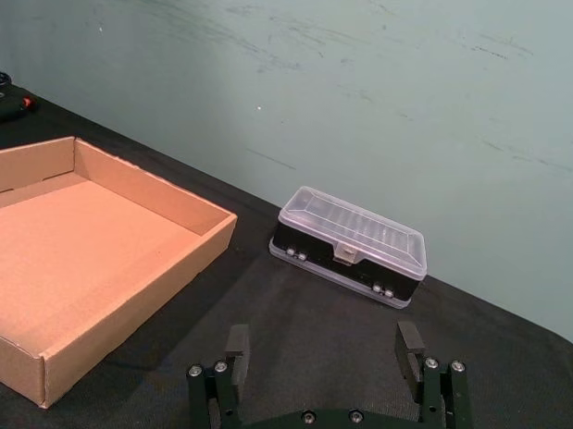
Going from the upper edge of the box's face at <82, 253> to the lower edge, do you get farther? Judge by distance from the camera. nope
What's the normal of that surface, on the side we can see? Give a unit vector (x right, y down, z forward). (0.30, -0.84, -0.46)
